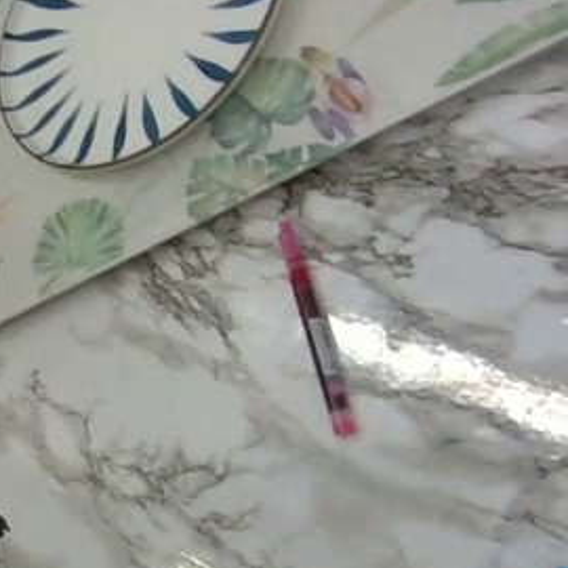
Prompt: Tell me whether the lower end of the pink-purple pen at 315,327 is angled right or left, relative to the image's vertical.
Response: Right

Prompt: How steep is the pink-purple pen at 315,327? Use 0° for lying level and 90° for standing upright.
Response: 1 deg

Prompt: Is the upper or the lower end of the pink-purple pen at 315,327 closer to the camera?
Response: Lower

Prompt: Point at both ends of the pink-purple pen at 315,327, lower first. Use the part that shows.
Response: 348,436 and 283,221

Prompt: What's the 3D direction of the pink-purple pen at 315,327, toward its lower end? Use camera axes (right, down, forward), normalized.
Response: x=0.26, y=0.89, z=-0.37

